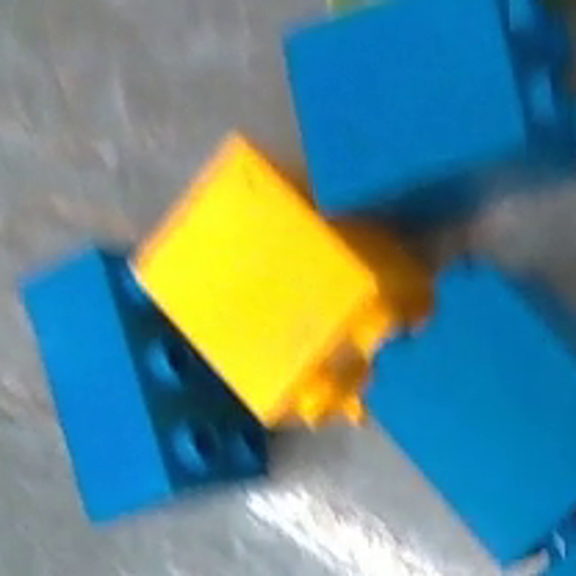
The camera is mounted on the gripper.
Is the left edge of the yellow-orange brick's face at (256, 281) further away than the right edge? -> yes
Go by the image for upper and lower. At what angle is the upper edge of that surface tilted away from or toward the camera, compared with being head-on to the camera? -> away from the camera by 6 degrees
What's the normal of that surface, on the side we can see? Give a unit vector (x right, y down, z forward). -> [-0.52, -0.08, -0.85]
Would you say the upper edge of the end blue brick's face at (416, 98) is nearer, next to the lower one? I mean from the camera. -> no
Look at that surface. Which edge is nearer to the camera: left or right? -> the right edge
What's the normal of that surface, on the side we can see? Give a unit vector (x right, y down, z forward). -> [-0.51, -0.08, -0.86]
